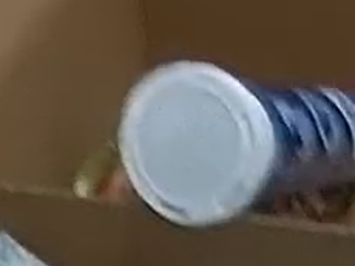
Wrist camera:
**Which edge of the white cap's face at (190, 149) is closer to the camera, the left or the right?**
Right

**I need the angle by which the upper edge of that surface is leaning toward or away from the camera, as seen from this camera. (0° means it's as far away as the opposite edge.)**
3° toward

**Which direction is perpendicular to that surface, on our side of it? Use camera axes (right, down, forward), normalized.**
x=-0.39, y=0.03, z=-0.92

